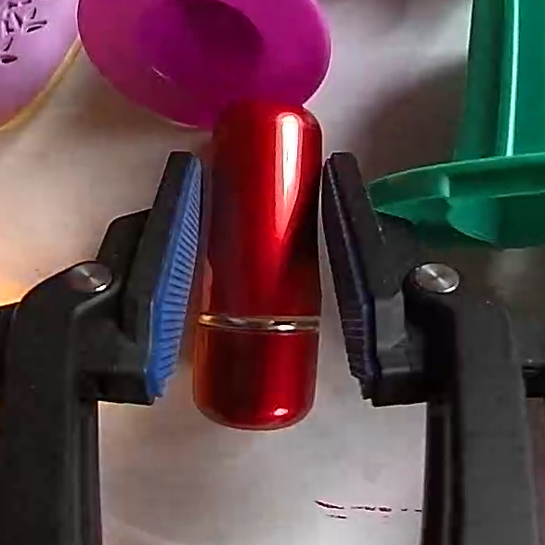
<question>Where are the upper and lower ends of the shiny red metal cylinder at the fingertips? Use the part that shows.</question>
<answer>(273,101) and (251,430)</answer>
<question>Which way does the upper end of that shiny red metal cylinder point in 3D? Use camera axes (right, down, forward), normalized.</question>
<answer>(0.06, -1.00, 0.03)</answer>
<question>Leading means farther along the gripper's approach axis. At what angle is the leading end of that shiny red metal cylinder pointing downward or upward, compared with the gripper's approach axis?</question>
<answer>48 degrees up</answer>
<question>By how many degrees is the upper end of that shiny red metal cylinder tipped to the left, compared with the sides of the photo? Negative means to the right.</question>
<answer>-4</answer>
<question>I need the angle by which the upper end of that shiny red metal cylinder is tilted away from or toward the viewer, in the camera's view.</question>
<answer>2 degrees away</answer>
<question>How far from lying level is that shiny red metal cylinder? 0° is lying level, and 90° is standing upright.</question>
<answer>1 degree</answer>
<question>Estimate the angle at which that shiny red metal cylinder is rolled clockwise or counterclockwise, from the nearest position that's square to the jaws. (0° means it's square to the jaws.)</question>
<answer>5 degrees CW</answer>
